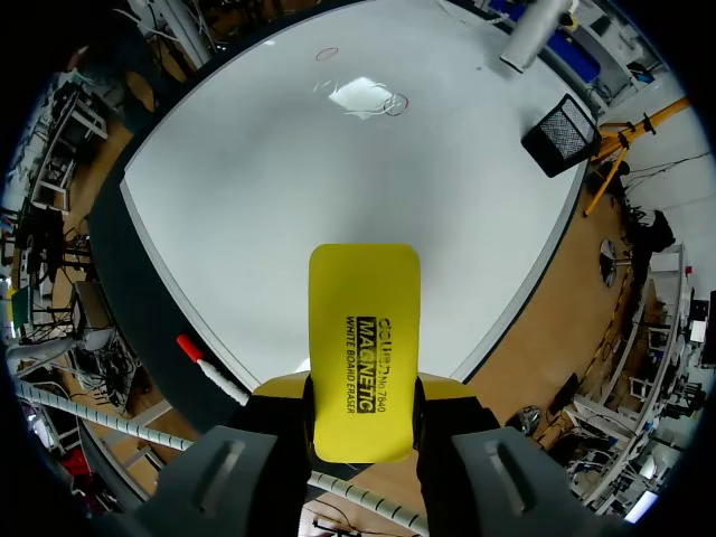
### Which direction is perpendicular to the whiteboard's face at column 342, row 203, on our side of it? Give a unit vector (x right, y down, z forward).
(0.02, -0.07, -1.00)

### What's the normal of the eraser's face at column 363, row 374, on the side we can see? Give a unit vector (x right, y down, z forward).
(0.04, -0.20, -0.98)

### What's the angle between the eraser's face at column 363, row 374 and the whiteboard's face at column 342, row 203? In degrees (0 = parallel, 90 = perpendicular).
8°.

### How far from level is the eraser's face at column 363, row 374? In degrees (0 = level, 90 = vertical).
8°.

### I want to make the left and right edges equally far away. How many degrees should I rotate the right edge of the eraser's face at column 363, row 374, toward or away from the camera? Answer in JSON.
{"turn": "toward", "degrees": 4}

